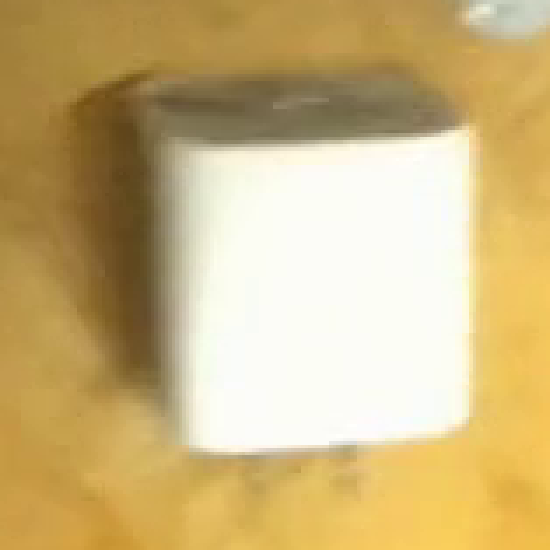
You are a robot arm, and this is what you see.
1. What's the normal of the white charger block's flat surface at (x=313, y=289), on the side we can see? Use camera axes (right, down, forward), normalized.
[0.20, 0.33, -0.92]
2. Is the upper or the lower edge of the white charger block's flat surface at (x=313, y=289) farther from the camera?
lower
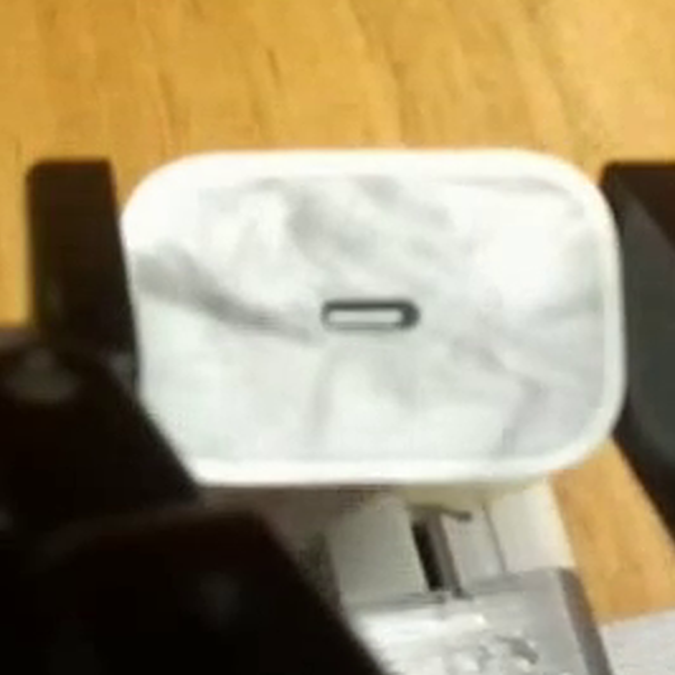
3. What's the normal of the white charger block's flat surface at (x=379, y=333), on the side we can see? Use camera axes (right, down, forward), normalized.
[0.08, -0.20, -0.98]
